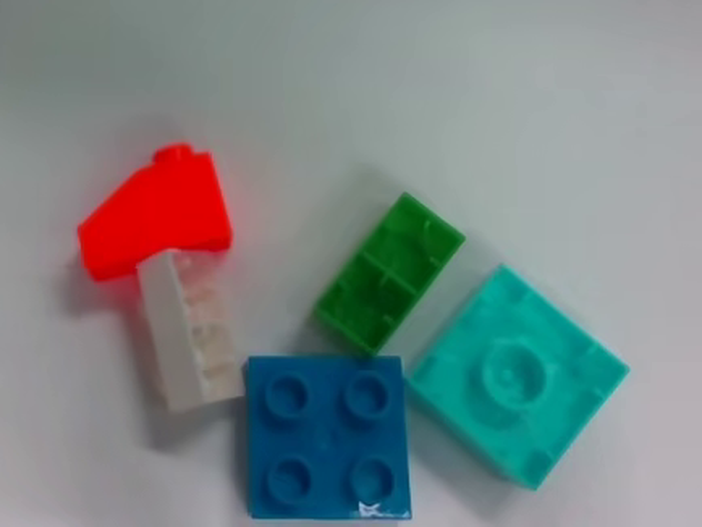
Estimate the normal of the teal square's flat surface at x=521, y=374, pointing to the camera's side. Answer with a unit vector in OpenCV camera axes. [0.11, -0.20, -0.97]
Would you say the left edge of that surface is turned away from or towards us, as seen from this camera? Towards
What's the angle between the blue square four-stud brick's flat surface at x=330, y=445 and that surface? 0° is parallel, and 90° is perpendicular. 2 degrees
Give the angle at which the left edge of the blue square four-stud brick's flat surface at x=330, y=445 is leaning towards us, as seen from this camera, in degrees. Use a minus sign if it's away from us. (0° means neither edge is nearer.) 7
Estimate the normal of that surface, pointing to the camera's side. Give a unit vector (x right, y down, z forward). [0.14, -0.19, -0.97]
